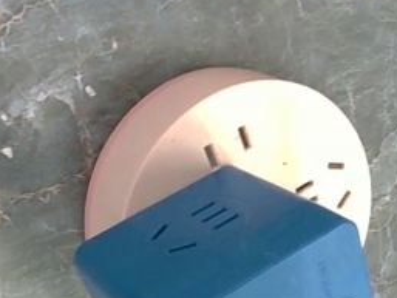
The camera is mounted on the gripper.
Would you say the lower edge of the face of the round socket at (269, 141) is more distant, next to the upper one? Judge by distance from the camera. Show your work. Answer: Normal (right, down, forward): (0.49, 0.21, -0.85)
Result: yes
